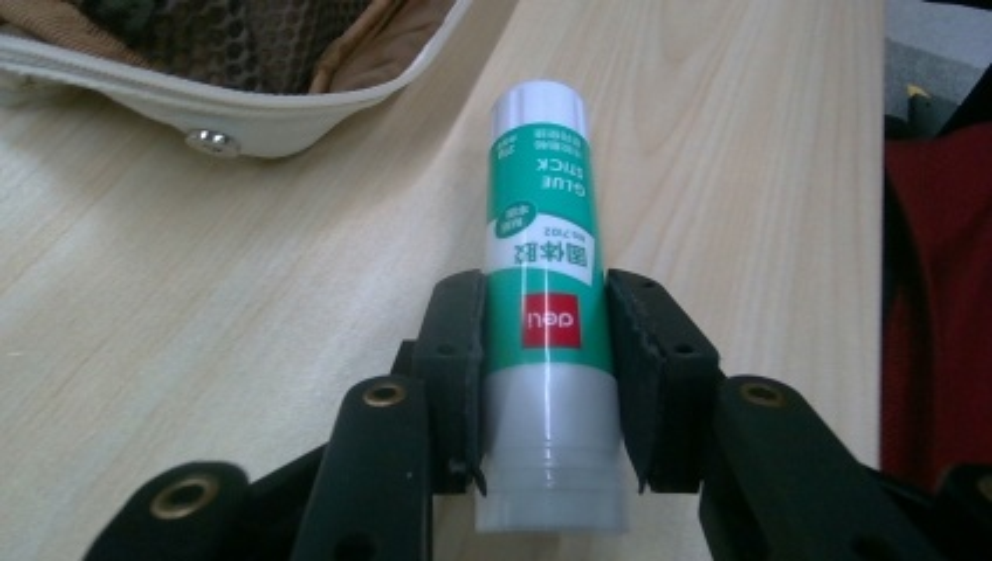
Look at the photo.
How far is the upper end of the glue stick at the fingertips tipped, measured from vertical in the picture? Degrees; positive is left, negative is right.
2
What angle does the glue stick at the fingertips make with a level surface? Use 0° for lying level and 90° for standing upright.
1°
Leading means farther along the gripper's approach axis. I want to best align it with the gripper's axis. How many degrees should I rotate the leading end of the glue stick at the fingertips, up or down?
turn it 47° down
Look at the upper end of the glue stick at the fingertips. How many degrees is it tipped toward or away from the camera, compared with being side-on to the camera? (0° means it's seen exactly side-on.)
27° away
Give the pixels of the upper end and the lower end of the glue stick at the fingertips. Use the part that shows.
(538,82) and (554,530)
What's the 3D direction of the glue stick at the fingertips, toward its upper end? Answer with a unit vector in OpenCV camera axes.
x=0.01, y=-0.91, z=0.42
